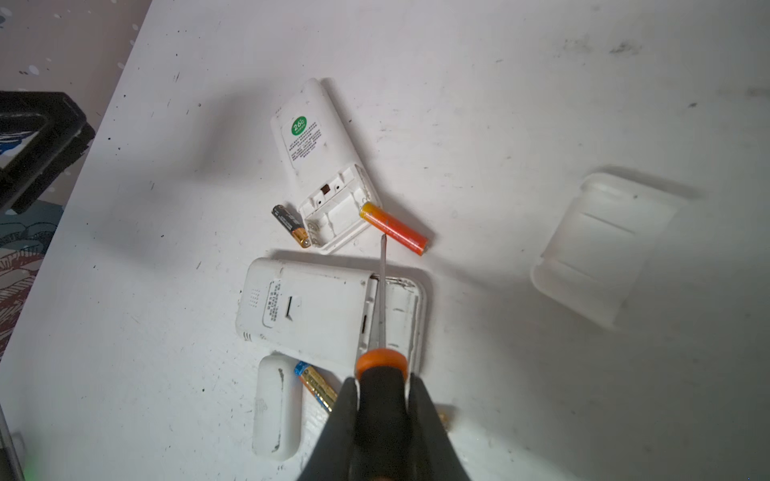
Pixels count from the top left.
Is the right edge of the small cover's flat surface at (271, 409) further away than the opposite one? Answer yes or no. No.
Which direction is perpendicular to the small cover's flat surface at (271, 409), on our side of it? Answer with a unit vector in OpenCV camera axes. (-0.40, -0.21, -0.89)
